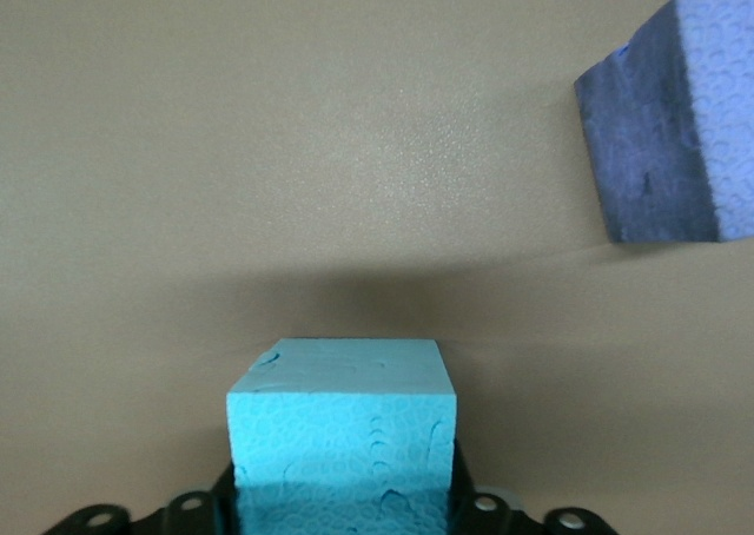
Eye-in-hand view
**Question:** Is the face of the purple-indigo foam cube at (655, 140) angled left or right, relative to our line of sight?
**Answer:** left

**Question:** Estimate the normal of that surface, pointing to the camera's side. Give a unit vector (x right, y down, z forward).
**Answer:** [-0.96, 0.27, 0.04]

